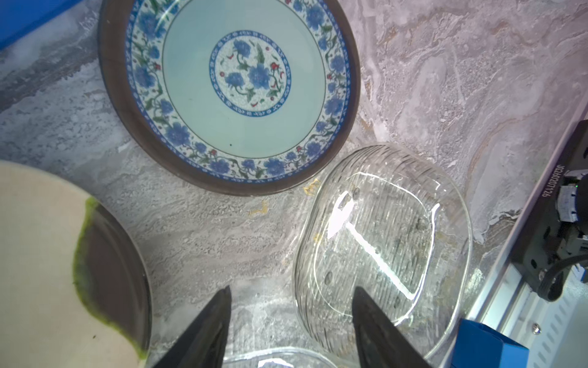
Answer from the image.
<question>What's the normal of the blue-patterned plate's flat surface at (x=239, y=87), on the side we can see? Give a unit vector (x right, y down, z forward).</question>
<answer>[0.26, -0.02, -0.96]</answer>
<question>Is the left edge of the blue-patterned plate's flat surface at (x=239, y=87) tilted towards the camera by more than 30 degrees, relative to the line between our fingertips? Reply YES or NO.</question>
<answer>NO</answer>
